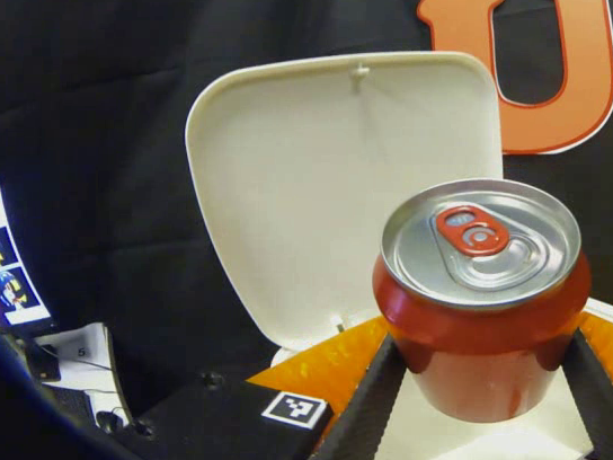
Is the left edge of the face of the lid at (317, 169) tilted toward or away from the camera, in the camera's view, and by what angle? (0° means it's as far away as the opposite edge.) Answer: toward the camera by 14°
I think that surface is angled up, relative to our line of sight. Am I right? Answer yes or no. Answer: no
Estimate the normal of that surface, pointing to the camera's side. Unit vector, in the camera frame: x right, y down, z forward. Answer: x=0.22, y=0.35, z=-0.91
